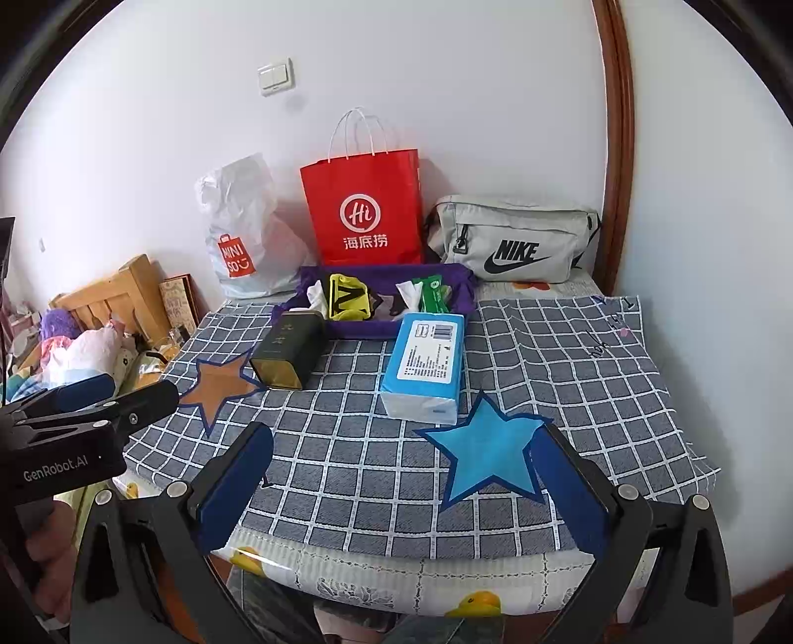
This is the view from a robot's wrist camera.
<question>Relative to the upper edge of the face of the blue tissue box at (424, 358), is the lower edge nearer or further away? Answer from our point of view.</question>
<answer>Nearer.</answer>
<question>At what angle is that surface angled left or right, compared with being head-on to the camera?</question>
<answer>4 deg left.</answer>
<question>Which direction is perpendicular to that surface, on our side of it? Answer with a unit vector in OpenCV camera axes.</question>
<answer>(-0.11, -0.79, -0.61)</answer>
